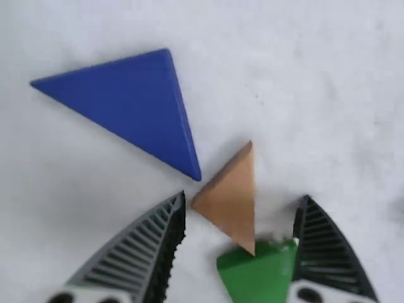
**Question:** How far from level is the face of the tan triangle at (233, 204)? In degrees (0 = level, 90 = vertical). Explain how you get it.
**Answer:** Normal (right, down, forward): [0.00, 0.34, -0.94]
Up: [-0.02, 0.37, -0.93]
Result: 2°

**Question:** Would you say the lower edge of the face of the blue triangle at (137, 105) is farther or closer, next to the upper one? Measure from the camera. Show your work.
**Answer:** Normal (right, down, forward): [-0.01, 0.37, -0.93]
Result: farther

